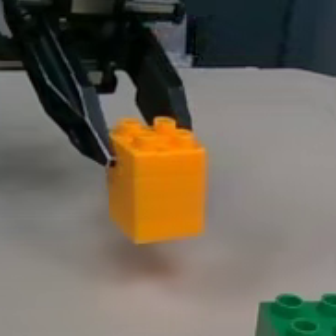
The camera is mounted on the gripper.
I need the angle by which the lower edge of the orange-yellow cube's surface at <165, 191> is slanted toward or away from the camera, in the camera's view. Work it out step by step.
Normal (right, down, forward): [0.35, 0.34, -0.87]
Result: 23 deg away.
